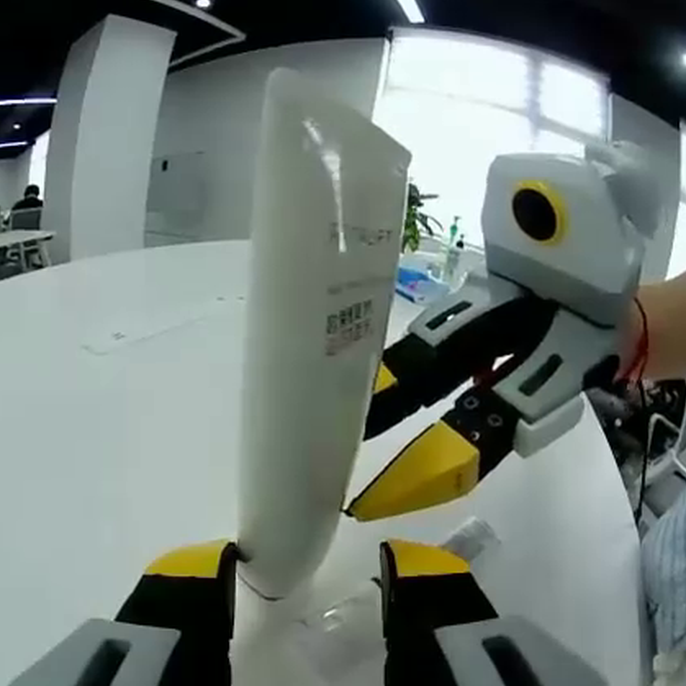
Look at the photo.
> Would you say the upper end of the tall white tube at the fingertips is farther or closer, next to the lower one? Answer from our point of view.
closer
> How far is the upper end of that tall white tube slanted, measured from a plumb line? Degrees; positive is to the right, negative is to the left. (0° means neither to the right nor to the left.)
-2
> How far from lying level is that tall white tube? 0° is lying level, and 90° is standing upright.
84°
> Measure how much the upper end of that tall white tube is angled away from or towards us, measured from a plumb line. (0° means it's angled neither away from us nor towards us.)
6° away
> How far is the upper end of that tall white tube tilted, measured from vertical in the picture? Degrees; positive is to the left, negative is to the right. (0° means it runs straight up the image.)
-7
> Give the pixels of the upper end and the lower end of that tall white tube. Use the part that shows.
(x=342, y=73) and (x=278, y=598)
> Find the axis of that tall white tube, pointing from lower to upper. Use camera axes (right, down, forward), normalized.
[0.15, -0.95, -0.27]
